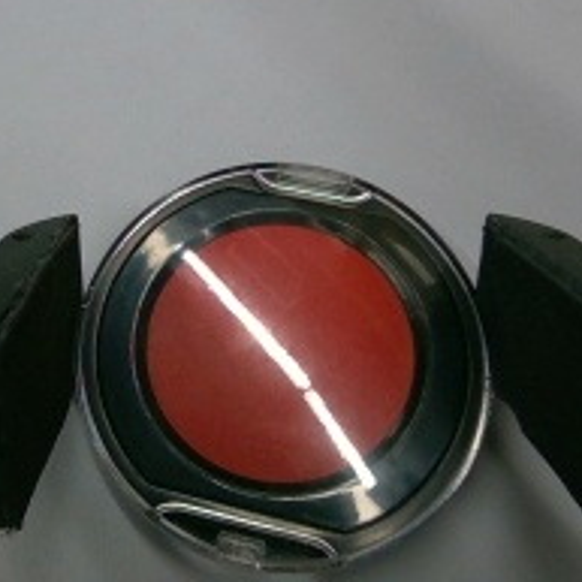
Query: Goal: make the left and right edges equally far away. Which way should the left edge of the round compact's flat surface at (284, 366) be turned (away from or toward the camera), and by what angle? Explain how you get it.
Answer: Normal (right, down, forward): [0.02, -0.33, -0.94]
Result: Turn it away from the camera by 1°.
